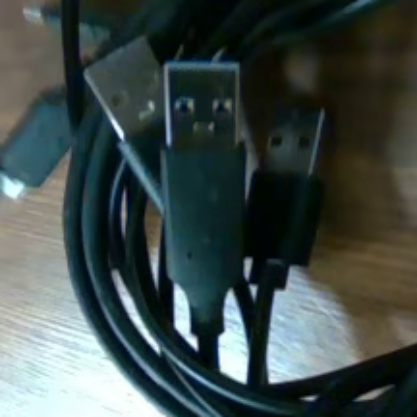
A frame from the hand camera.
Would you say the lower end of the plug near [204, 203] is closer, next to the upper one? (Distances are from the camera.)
no
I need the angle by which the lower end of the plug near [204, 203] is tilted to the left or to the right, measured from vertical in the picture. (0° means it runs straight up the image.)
1° to the right
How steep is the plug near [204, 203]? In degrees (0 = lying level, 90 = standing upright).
2°
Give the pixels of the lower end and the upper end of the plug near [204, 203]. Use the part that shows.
[206, 335] and [203, 62]
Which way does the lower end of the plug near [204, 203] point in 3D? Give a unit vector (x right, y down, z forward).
(0.00, 0.98, 0.20)
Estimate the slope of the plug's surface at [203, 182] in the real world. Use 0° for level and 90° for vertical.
37°
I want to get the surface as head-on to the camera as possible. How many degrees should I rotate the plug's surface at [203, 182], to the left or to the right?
turn it 3° to the right
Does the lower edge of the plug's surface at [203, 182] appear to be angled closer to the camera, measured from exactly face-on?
no
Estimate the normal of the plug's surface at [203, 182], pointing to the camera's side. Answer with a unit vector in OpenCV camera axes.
(-0.04, 0.20, -0.98)
